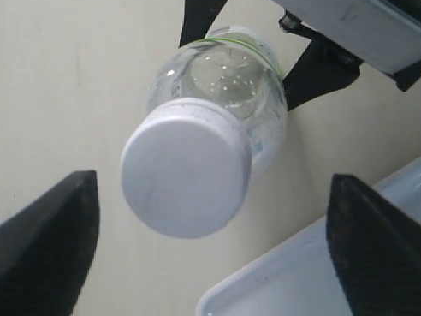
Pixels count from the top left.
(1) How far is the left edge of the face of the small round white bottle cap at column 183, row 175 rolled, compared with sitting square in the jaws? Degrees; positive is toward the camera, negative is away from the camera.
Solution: -10
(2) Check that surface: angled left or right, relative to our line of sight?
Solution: Left
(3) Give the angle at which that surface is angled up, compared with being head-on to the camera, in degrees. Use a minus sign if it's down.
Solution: -21
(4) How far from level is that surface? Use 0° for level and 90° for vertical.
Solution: 20°
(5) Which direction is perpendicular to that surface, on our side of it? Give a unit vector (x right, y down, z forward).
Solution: x=-0.17, y=0.31, z=-0.94
